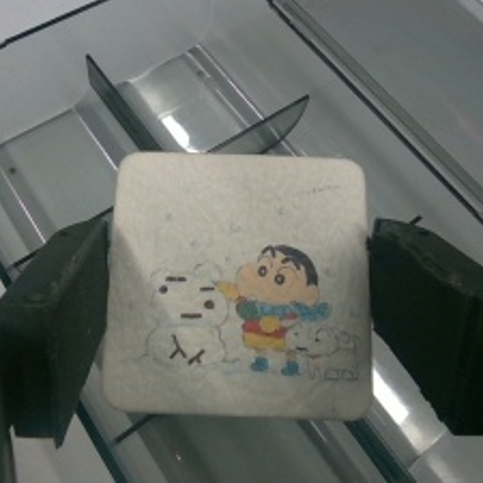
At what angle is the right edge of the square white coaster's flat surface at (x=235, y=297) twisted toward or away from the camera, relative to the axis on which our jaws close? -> Toward by 3°.
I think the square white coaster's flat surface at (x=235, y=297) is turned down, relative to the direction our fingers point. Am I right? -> No.
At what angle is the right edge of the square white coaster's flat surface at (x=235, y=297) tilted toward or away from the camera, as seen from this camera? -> Away by 1°.
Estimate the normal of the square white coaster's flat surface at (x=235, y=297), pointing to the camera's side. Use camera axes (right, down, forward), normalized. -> [0.04, -0.22, -0.97]
